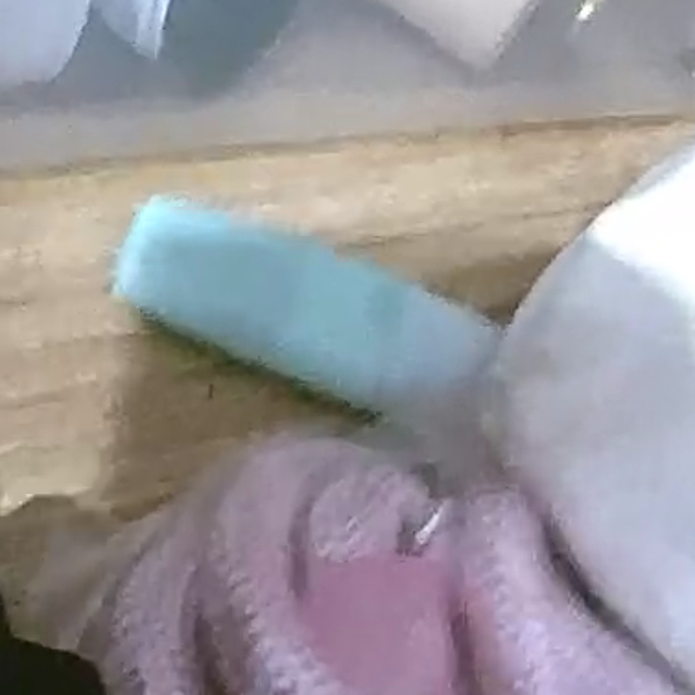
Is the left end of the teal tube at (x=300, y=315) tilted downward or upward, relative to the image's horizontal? Up.
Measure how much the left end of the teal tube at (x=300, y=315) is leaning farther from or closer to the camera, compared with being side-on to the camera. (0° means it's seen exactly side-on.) Closer by 6 degrees.
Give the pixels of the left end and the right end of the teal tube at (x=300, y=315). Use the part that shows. (x=119, y=246) and (x=479, y=386)
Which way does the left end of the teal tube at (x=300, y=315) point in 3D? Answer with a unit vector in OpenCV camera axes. [-0.93, -0.35, -0.14]
